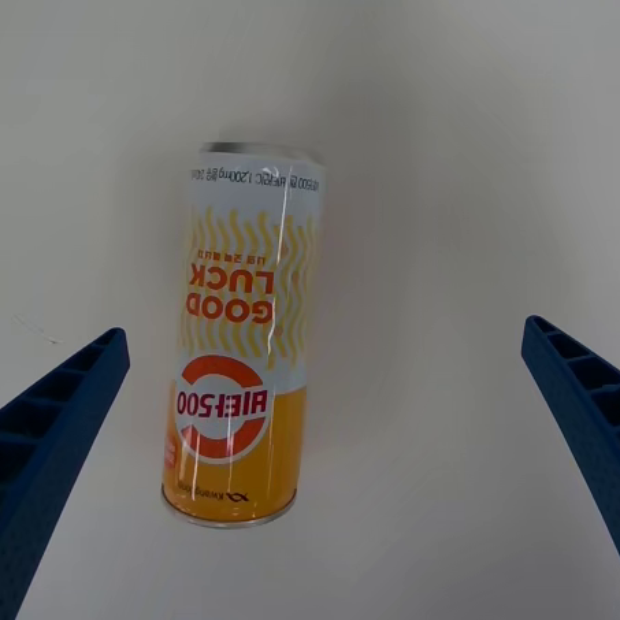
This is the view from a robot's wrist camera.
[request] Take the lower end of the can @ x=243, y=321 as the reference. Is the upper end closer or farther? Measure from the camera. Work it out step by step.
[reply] Ends: upper x=259, y=145; lower x=225, y=526
Axis, lower to upper (right, down, forward): x=0.08, y=-0.98, z=-0.17
Result: Closer.
